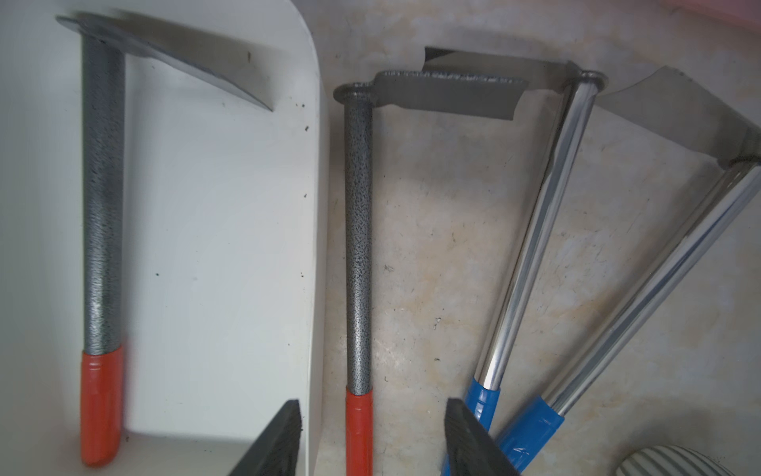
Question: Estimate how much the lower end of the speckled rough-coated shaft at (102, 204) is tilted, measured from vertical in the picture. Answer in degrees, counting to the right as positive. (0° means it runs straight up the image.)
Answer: 0

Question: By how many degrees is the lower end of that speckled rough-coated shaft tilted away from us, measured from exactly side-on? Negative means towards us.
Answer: 10

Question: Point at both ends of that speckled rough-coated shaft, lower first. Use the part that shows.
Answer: (101, 354) and (103, 41)

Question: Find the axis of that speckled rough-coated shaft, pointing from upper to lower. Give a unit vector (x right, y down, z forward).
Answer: [-0.19, 0.97, 0.14]

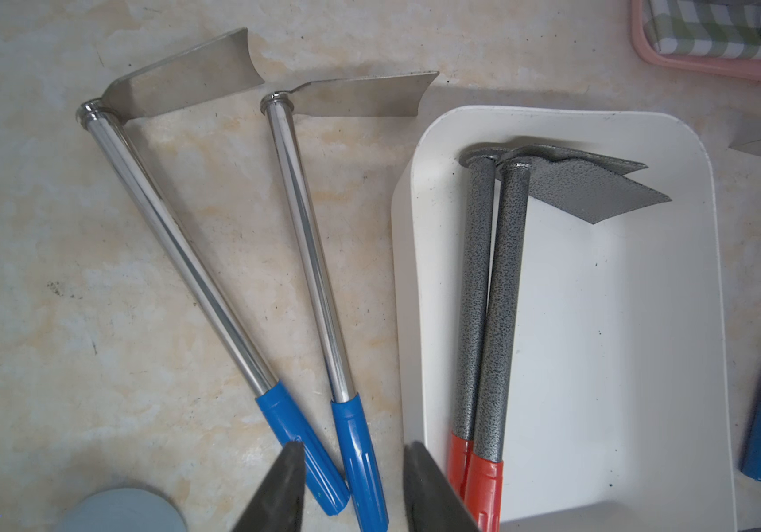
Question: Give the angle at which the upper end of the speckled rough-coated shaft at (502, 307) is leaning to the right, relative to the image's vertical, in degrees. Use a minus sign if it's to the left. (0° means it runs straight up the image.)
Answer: 6

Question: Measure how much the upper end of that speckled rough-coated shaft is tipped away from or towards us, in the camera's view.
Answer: 4 degrees away

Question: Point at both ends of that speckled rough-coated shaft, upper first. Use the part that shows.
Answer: (518, 159) and (486, 459)

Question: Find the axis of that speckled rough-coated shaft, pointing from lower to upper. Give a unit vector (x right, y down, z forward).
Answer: [0.15, -0.98, 0.12]

